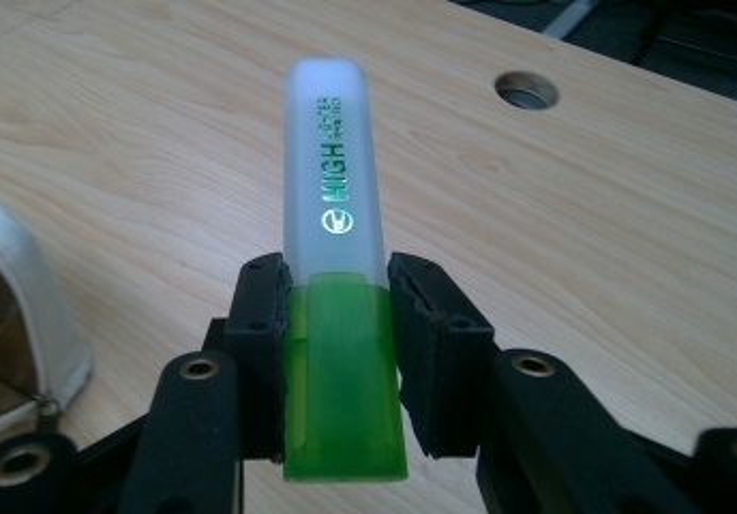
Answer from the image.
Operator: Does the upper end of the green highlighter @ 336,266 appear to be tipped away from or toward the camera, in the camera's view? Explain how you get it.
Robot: Ends: upper 323,57; lower 349,480
Axis, lower to upper (right, down, forward): [-0.09, -0.88, 0.46]
Result: Away.
